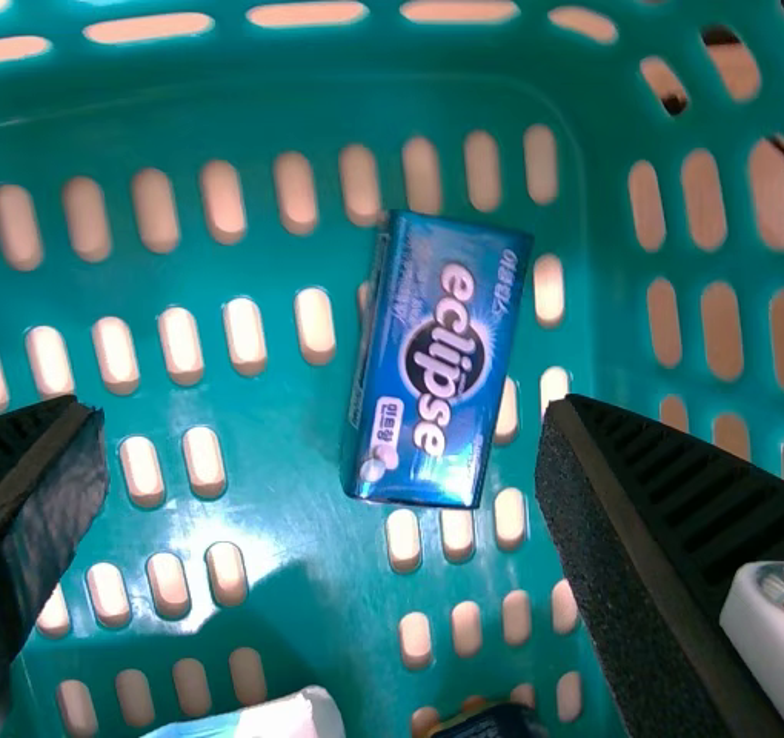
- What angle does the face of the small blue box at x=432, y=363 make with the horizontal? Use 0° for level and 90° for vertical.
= 2°
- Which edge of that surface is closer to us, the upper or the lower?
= the upper edge
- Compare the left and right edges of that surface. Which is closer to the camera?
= the left edge
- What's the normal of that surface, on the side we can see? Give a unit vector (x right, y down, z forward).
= [0.16, 0.19, -0.97]
